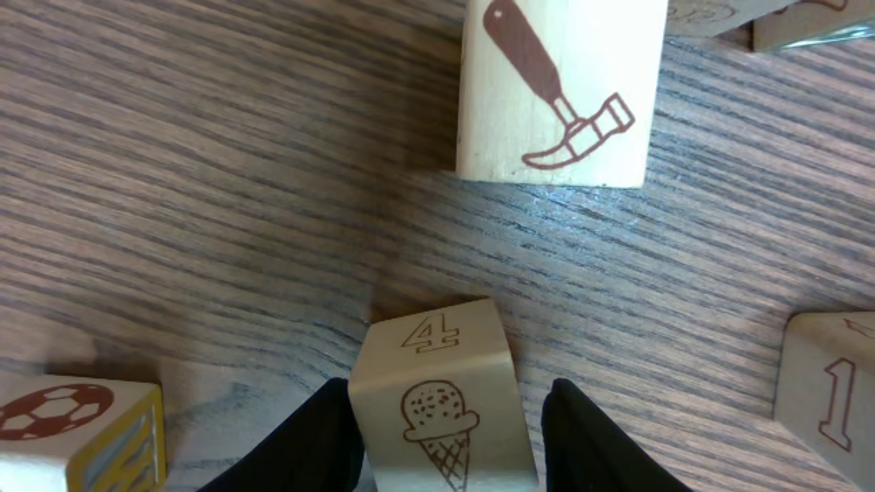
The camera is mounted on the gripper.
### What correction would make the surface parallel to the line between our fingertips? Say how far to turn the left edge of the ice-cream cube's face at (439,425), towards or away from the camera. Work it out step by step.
Normal (right, down, forward): (-0.02, 0.17, -0.98)
Line between the fingertips: (1.00, 0.01, 0.00)
Result: Turn it towards the camera by 1 degree

